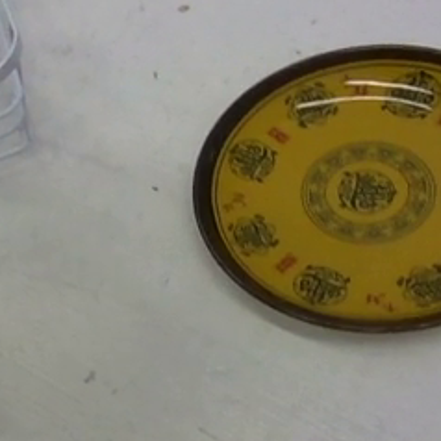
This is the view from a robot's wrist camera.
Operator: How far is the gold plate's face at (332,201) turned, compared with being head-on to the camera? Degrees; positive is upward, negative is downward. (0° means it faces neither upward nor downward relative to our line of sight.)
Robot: 25
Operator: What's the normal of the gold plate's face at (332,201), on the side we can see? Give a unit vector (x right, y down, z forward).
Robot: (-0.02, -0.40, -0.91)
